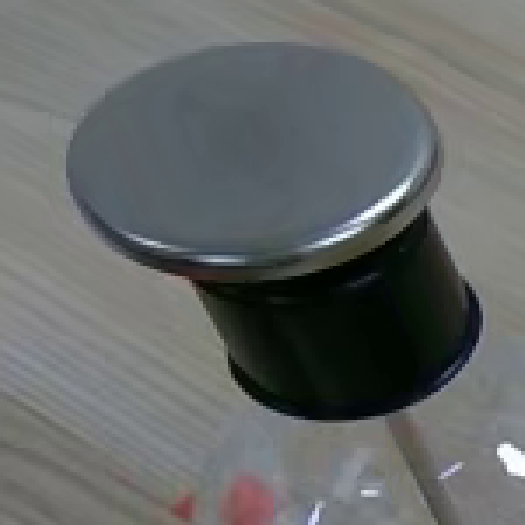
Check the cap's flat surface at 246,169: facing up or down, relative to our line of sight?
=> up
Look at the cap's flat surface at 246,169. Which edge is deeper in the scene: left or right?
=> left
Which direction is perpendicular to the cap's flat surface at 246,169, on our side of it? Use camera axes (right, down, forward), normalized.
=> [-0.31, -0.73, -0.60]
